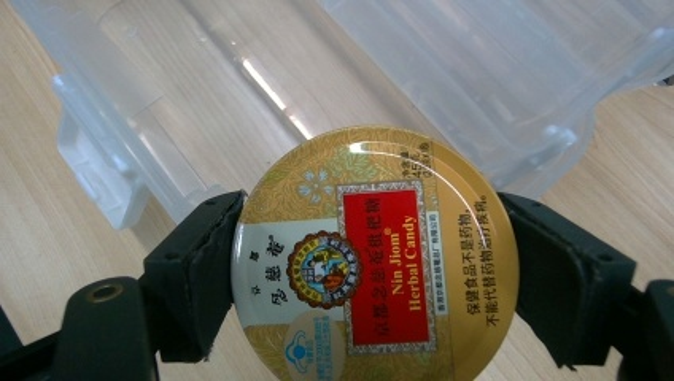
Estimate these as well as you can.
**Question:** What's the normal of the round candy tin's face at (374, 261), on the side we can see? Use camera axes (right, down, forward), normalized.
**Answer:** [-0.03, -0.12, -0.99]

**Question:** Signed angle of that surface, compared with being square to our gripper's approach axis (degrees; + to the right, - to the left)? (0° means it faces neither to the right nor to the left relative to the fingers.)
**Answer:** -2

